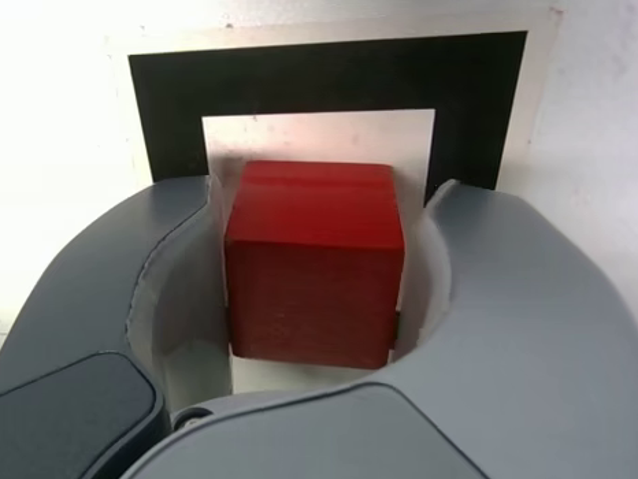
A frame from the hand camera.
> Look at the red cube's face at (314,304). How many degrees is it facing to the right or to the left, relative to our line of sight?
4° to the left.
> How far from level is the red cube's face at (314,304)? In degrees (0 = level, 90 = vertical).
7°.
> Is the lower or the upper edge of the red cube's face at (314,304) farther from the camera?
The lower edge.
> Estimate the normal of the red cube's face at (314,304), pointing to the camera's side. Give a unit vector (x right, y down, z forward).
[-0.05, 0.49, -0.87]
